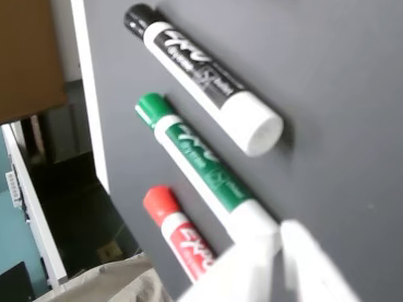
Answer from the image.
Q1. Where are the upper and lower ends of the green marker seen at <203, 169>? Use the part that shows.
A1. <142, 96> and <268, 248>

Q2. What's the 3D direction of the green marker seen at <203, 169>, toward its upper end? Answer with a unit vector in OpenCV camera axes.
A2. (-0.55, -0.60, 0.58)

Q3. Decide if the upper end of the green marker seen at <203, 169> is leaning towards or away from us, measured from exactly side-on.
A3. Away

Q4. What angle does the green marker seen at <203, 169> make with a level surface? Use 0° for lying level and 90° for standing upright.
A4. 2 deg

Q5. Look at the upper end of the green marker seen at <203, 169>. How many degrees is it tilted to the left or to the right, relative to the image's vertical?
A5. Left by 40 deg

